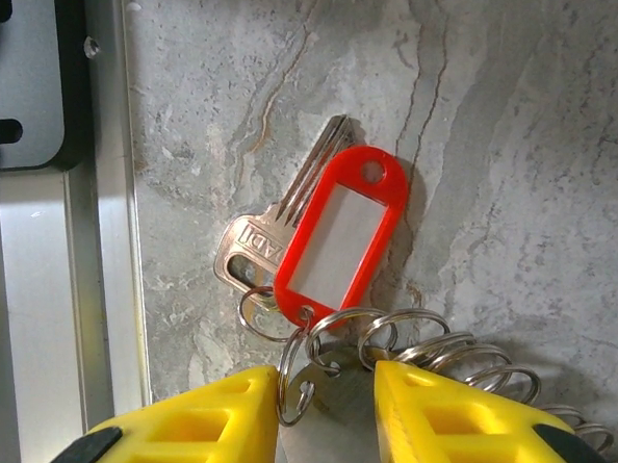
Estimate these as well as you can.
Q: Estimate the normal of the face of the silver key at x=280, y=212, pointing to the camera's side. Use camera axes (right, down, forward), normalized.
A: [-0.12, 0.04, -0.99]
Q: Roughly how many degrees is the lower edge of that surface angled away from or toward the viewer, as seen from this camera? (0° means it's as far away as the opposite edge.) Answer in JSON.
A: {"direction": "none", "degrees": 0}
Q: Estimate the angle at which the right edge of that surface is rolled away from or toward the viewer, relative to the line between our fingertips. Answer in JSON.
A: {"direction": "toward", "degrees": 5}
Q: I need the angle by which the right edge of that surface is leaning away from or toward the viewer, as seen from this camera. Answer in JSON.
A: {"direction": "toward", "degrees": 11}
